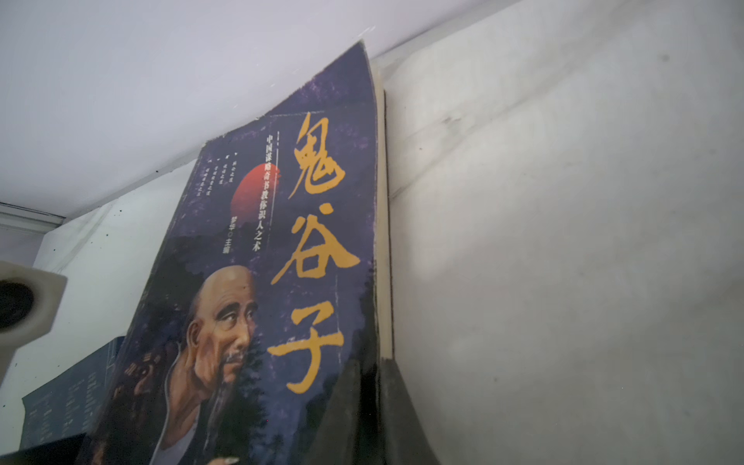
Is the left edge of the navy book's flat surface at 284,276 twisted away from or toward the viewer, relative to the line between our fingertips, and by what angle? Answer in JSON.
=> {"direction": "away", "degrees": 25}
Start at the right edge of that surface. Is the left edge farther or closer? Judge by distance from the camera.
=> Farther
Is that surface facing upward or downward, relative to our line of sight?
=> Up
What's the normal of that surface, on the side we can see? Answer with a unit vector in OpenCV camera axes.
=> x=-0.41, y=-0.32, z=-0.86
